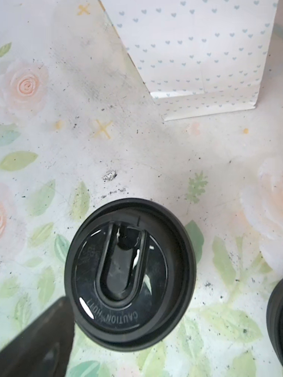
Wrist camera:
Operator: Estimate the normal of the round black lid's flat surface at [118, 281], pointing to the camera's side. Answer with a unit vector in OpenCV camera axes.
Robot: [-0.33, -0.14, -0.94]
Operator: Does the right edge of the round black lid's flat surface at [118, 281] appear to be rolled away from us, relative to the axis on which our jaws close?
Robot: no
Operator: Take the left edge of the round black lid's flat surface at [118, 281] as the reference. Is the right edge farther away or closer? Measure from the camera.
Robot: closer
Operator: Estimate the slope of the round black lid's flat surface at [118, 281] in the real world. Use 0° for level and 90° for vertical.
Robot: 2 degrees
